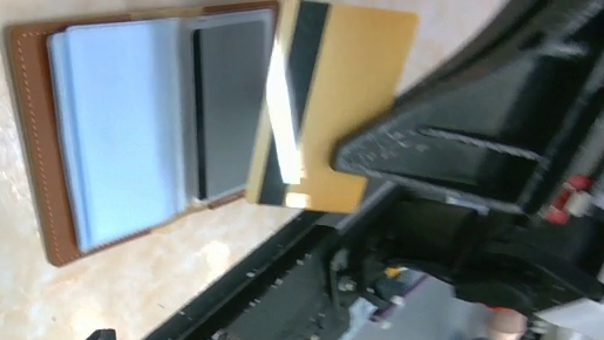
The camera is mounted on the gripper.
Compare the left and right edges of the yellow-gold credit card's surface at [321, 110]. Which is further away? Right.
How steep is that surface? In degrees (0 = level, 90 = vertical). 39°.
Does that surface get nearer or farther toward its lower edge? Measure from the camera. Farther.
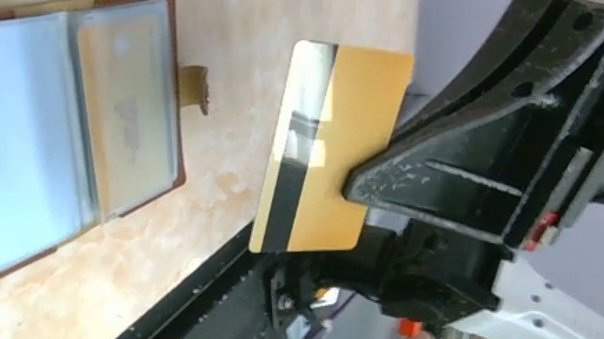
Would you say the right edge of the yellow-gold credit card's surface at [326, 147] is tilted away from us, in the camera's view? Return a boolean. True
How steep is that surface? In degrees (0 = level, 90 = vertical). 34°.
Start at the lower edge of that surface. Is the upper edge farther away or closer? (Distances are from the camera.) Closer.
